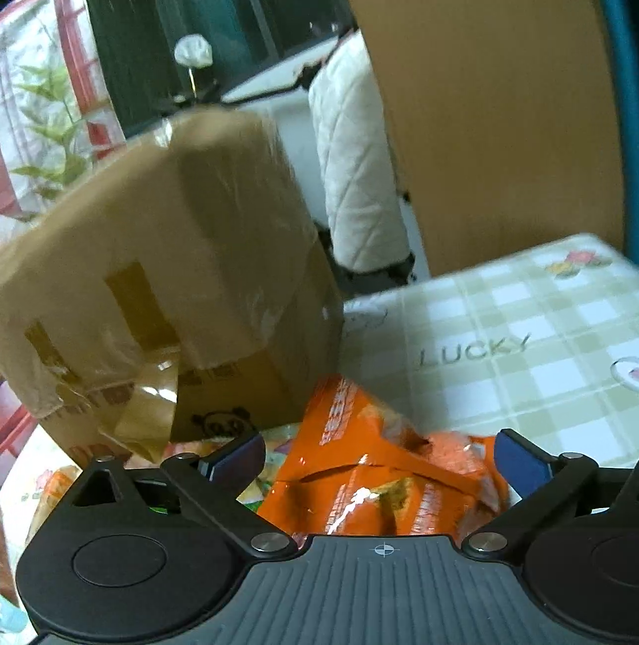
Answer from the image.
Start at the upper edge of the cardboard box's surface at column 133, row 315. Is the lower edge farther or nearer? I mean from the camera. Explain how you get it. Normal (right, down, forward): x=-0.10, y=0.54, z=-0.84
Result: Farther.
